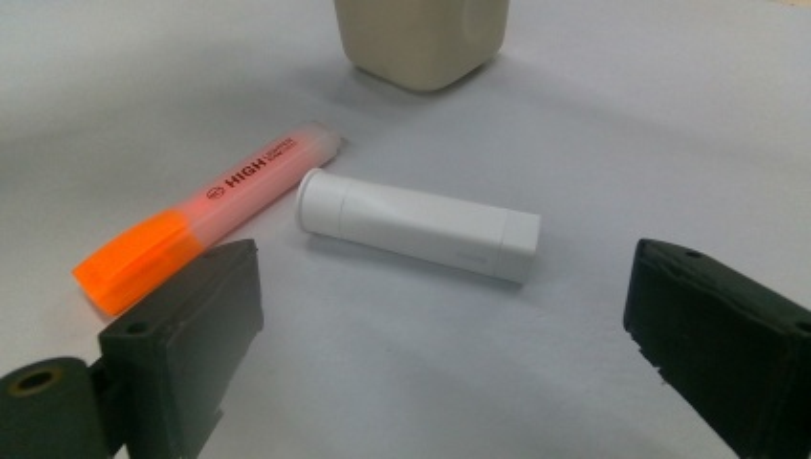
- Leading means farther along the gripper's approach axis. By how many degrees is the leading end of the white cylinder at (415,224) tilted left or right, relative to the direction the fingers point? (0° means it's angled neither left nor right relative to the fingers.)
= Left by 75°
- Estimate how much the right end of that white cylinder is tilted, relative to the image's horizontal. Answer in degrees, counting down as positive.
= 13
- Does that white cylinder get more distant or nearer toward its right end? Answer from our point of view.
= Nearer
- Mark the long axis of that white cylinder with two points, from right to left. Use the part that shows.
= (536,253) and (297,196)
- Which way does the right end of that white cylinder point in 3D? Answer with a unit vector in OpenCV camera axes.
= x=0.95, y=0.23, z=-0.19
